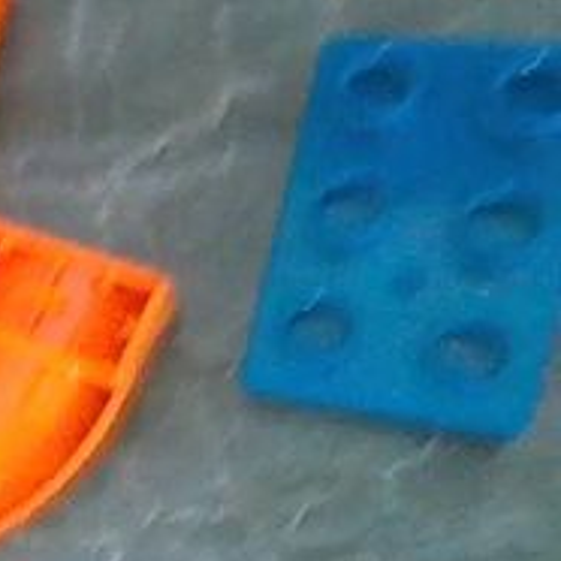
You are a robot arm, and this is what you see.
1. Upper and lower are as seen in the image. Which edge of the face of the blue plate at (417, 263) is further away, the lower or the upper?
Upper.
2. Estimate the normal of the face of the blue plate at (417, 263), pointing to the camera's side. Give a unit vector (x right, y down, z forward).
x=-0.03, y=-0.23, z=-0.97
